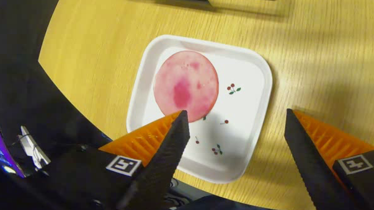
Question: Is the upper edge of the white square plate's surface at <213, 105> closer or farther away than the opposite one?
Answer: closer

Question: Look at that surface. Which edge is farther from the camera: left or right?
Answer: the left edge

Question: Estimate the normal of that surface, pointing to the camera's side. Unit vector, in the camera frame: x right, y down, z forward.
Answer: (-0.52, 0.12, -0.84)

